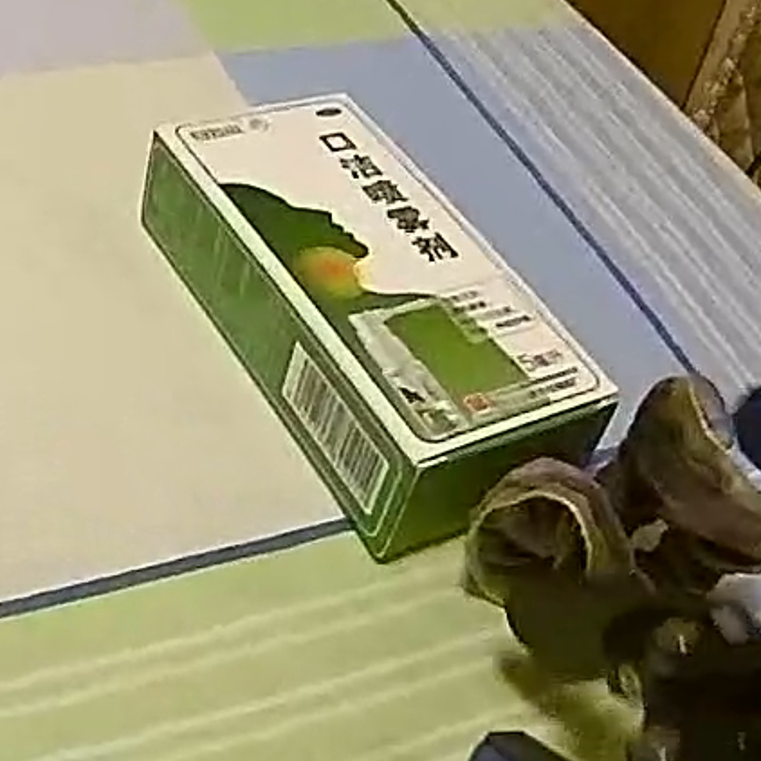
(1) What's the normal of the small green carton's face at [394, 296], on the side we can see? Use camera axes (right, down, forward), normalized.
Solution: (0.22, -0.70, -0.68)
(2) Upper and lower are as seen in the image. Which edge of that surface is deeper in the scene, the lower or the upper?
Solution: The upper edge.
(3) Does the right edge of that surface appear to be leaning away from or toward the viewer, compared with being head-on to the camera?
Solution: Away from the viewer.
